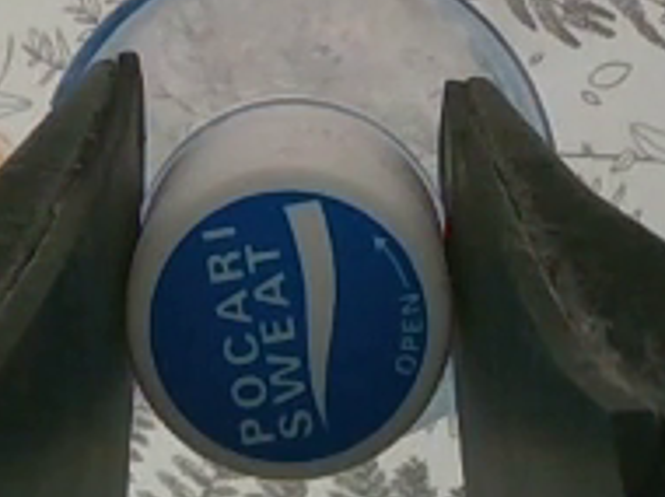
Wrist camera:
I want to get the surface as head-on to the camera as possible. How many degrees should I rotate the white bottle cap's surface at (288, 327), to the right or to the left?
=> 0 degrees
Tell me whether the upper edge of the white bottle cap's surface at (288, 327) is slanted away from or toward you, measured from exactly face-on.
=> Toward me
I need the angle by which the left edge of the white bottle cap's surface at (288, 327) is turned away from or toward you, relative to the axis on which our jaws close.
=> 2 degrees toward me
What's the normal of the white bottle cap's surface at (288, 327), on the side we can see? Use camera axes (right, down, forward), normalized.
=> x=0.04, y=0.21, z=-0.98
